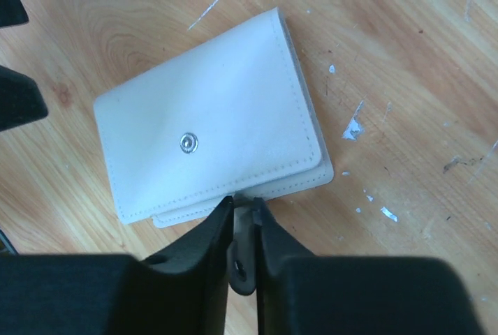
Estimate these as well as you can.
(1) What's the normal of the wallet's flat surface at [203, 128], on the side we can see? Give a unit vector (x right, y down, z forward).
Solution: (-0.35, 0.01, -0.94)
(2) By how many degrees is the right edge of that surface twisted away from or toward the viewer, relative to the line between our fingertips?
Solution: Toward the viewer by 19 deg.
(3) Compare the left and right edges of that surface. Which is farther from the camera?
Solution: The left edge.
